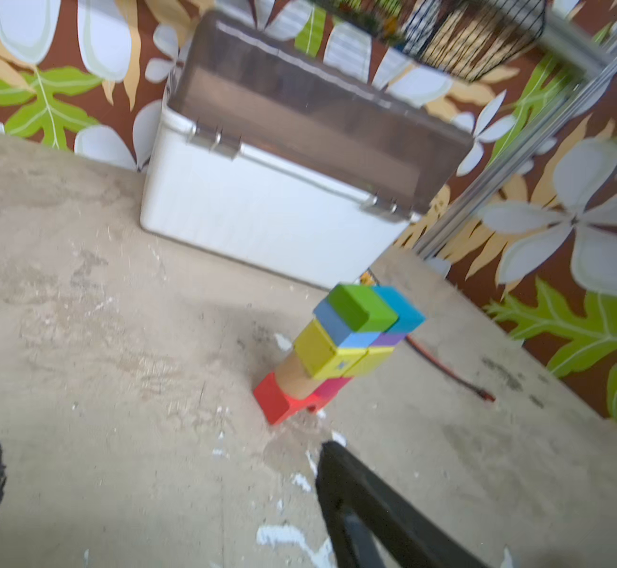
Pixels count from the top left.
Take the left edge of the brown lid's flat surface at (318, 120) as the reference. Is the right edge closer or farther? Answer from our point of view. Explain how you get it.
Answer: Normal (right, down, forward): x=0.30, y=0.59, z=-0.75
Result: Farther.
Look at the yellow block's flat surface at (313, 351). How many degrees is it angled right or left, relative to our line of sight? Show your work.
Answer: Normal (right, down, forward): x=-0.61, y=-0.03, z=-0.79
Result: 37° left.
